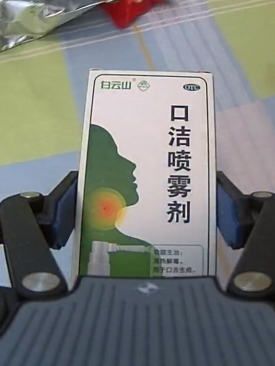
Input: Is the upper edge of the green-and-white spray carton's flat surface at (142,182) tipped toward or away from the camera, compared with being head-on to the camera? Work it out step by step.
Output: Normal (right, down, forward): x=-0.02, y=-0.17, z=-0.99
Result: Away from the camera
